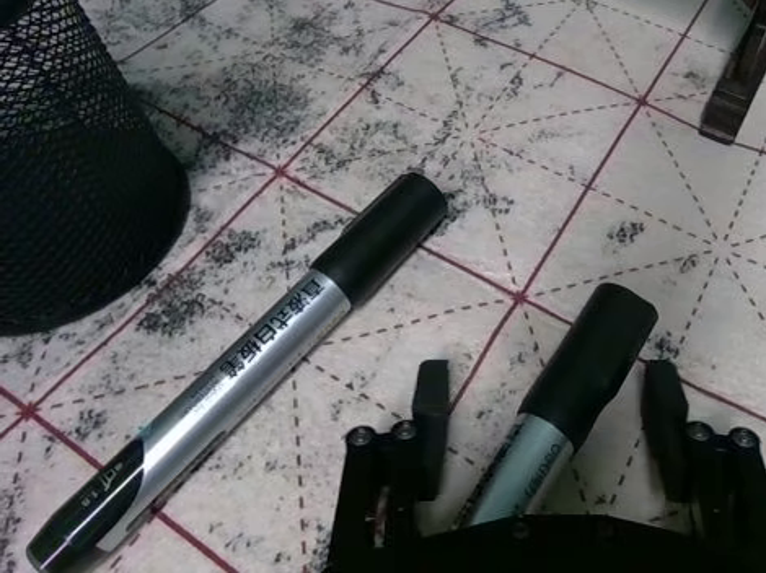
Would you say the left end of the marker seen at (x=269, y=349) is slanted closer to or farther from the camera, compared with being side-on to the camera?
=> closer
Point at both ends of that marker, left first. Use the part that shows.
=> (x=39, y=571) and (x=435, y=187)
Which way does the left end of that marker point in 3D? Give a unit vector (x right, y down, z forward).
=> x=-0.66, y=0.69, z=-0.30
